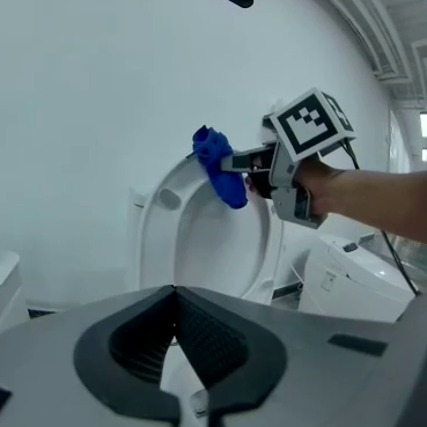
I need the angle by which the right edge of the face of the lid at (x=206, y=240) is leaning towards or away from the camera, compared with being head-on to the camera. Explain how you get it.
Normal (right, down, forward): x=0.56, y=0.16, z=-0.81
Result: Away from the camera by 33 degrees.
